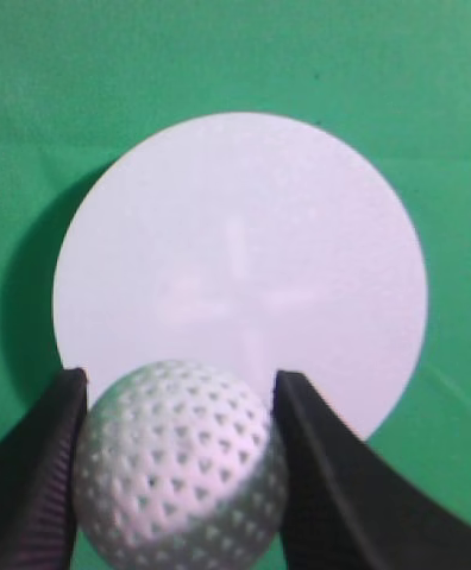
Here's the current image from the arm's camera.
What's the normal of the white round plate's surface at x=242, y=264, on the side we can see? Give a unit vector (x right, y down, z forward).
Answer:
(0.14, 0.10, -0.99)
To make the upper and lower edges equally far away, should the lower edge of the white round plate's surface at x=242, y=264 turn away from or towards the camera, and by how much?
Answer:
turn it 4 degrees towards the camera
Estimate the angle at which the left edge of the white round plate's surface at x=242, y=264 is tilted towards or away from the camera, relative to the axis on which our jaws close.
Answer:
2 degrees towards
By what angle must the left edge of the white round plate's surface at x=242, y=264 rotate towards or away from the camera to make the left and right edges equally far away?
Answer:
turn it 9 degrees away from the camera
